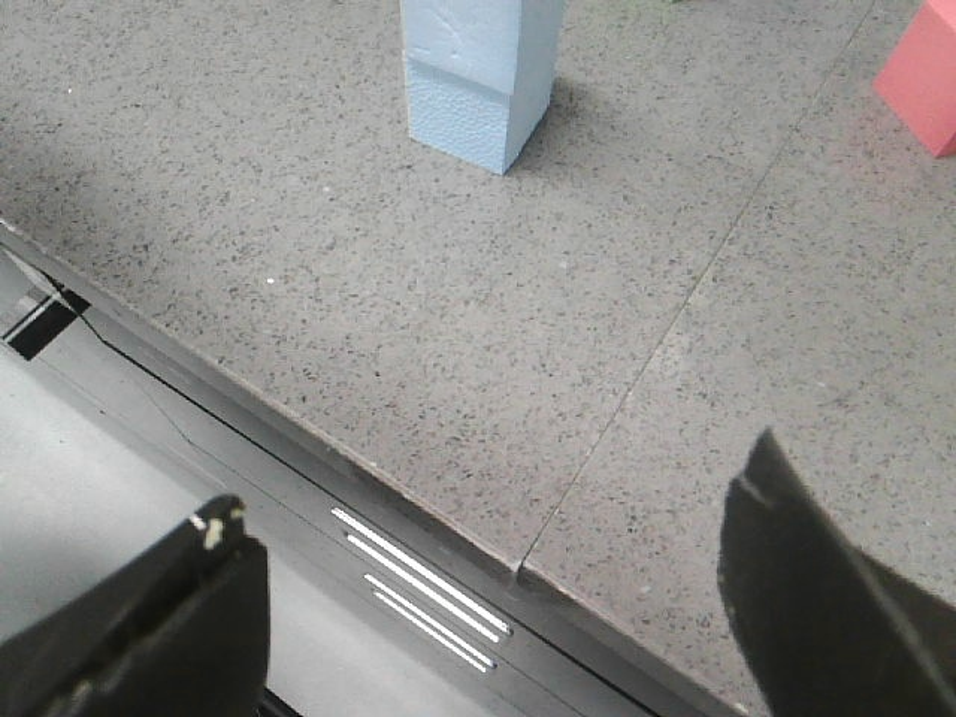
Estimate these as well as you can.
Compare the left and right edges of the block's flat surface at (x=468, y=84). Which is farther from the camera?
The left edge
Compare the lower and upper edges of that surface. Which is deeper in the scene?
The lower edge
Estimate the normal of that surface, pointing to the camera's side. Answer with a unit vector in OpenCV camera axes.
(-0.45, 0.80, -0.40)
